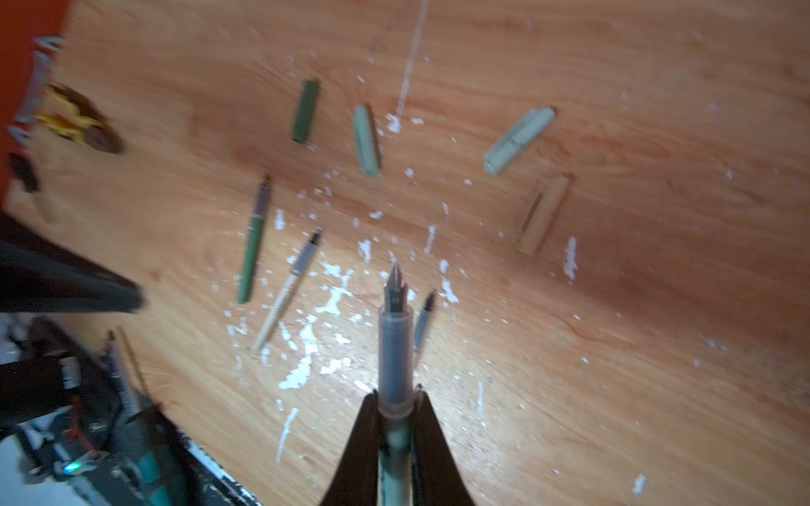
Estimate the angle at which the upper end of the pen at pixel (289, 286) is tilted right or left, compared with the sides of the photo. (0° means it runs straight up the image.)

28 degrees right

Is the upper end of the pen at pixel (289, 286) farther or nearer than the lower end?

Nearer

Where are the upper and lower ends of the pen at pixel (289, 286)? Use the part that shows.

(320, 229) and (254, 352)

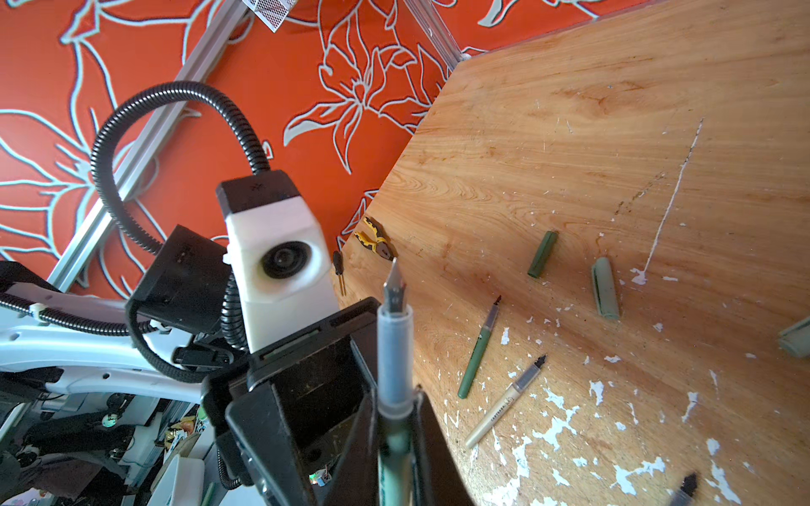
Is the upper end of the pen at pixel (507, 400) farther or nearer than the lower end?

Nearer

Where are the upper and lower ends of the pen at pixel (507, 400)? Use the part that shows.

(546, 355) and (466, 446)

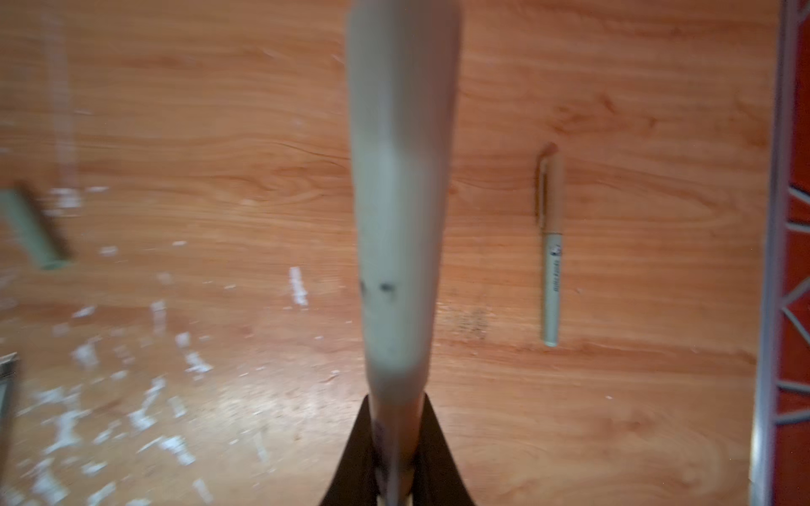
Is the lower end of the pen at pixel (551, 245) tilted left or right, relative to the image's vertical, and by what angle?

0 degrees

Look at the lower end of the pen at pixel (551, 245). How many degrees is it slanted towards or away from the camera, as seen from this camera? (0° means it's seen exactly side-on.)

3 degrees towards the camera

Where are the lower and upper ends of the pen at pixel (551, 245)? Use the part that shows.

(551, 346) and (552, 144)

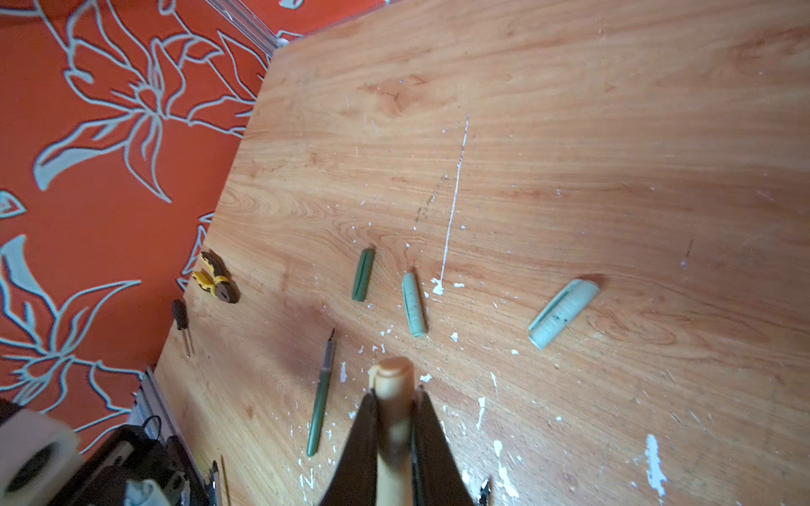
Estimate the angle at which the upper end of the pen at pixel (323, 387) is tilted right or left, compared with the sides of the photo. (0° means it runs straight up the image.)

10 degrees right

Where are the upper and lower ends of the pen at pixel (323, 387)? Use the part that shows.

(334, 328) and (310, 456)

